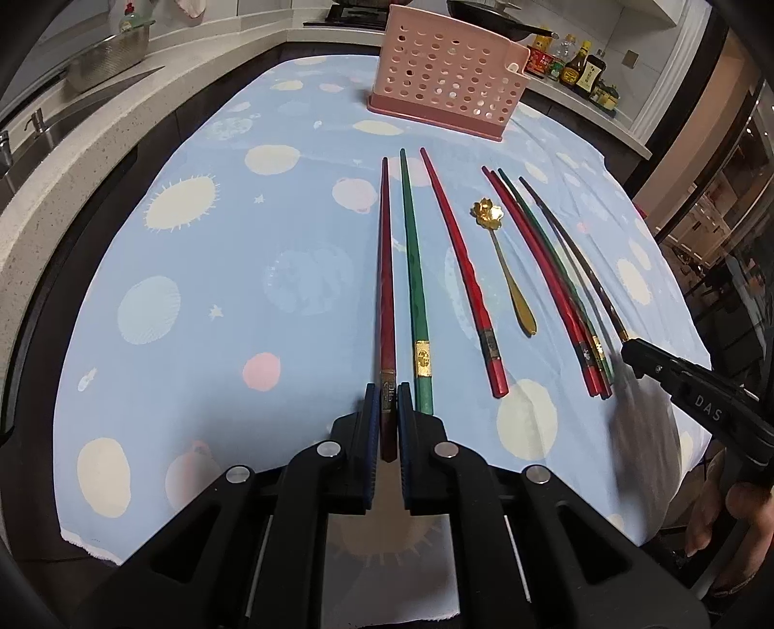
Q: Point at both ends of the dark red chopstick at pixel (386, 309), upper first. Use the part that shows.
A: (384, 157) and (389, 461)
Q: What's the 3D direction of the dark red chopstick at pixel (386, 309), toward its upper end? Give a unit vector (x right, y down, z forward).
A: x=-0.02, y=-0.84, z=0.54
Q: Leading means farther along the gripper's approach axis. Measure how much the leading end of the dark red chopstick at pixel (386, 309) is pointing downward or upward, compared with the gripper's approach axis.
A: upward by 42°
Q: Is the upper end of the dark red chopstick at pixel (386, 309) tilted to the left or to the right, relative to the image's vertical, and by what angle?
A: to the left by 1°
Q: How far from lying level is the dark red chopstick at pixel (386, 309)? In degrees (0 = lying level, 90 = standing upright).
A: 3°
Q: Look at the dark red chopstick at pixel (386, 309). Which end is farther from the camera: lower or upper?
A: the upper end
